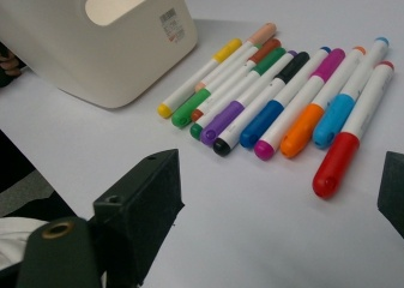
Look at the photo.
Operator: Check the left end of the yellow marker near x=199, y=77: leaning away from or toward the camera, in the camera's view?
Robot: toward the camera
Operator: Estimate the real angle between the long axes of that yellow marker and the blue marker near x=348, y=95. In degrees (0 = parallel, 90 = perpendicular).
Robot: 7°
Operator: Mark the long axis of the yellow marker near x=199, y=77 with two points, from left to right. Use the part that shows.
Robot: x=160, y=114 and x=239, y=38
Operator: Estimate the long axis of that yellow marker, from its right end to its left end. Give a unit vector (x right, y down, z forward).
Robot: [-0.64, 0.73, -0.25]
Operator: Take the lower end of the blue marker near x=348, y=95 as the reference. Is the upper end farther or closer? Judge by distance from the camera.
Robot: farther
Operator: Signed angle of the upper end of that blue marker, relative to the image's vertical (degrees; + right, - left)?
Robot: 33
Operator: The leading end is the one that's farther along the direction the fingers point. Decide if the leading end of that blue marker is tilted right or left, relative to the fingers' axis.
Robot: right
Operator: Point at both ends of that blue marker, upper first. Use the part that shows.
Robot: x=385, y=38 and x=315, y=145
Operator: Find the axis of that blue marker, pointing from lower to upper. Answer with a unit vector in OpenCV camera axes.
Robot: [0.64, -0.68, 0.36]
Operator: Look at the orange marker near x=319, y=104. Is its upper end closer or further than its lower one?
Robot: further
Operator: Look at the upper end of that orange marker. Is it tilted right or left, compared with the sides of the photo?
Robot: right
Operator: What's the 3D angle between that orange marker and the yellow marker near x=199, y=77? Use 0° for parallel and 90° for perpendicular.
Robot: 4°
